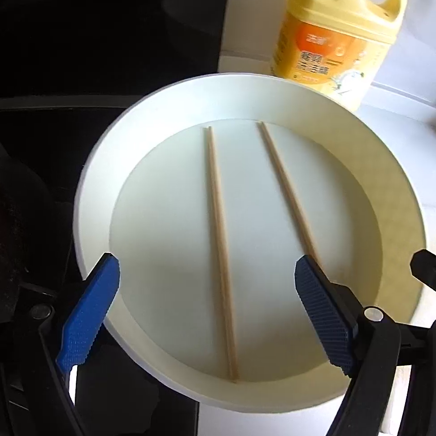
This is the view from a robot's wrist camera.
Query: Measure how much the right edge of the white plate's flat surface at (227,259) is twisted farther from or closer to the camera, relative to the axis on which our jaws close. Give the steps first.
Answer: Normal (right, down, forward): x=0.13, y=-0.42, z=-0.90
Line between the fingertips: x=1.00, y=0.00, z=0.05
Result: Farther by 5 degrees.
